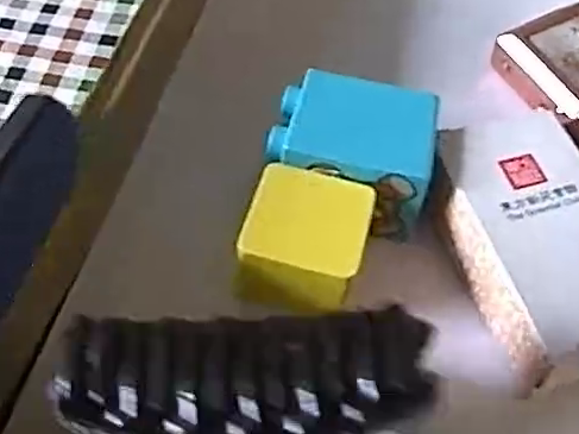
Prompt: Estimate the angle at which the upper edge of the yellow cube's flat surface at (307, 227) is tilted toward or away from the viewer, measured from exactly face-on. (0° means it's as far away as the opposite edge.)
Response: away by 31 degrees

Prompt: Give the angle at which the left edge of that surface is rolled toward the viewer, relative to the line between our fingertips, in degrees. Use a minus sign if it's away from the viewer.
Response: 6

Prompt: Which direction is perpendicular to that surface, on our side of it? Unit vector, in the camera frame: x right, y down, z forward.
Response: [0.06, -0.53, -0.85]

